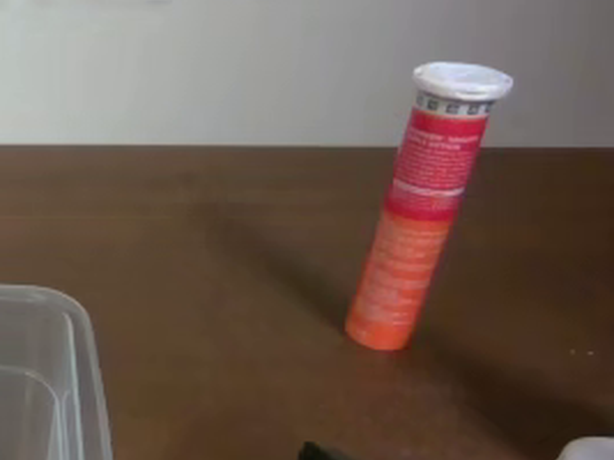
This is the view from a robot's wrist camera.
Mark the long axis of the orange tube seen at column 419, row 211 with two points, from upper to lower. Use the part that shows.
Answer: column 471, row 65 and column 370, row 347
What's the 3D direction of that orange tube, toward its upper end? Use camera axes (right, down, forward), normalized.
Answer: (0.20, -0.84, -0.51)
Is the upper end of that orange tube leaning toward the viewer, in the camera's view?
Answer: yes
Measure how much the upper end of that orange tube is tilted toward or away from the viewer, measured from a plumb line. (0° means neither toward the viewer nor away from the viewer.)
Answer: 3° toward the viewer
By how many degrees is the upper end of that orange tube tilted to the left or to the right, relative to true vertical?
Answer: 1° to the right
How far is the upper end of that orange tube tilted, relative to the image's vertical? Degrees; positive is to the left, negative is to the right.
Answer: -20
